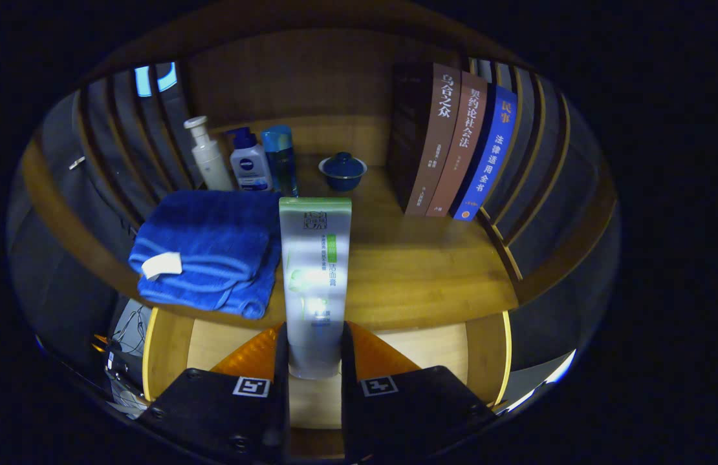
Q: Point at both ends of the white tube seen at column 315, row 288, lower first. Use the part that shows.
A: column 315, row 378 and column 314, row 197
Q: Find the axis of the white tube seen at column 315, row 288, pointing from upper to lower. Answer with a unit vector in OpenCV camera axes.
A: x=-0.03, y=0.99, z=0.11
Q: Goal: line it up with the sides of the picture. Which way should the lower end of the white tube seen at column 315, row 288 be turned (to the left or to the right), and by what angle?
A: 0 deg
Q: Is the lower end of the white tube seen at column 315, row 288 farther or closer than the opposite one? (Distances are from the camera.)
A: Farther
